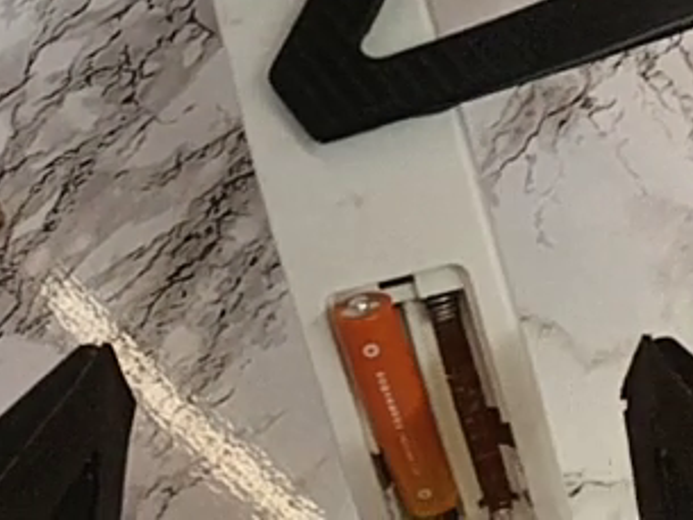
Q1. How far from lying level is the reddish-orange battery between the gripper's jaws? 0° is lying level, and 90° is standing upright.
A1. 33 deg

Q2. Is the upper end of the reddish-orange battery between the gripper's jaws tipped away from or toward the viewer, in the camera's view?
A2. toward

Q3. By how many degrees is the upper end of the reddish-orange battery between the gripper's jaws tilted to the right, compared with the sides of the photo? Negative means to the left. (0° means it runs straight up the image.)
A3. -19

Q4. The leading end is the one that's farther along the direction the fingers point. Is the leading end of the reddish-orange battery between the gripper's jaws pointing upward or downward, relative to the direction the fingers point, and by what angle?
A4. 61 deg up

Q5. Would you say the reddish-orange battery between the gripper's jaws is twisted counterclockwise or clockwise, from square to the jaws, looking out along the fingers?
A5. CCW

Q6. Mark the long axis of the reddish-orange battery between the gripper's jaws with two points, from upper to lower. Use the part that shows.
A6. column 360, row 293 and column 437, row 517

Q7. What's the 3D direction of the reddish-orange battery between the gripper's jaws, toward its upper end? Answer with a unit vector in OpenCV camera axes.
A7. x=-0.29, y=-0.93, z=-0.23

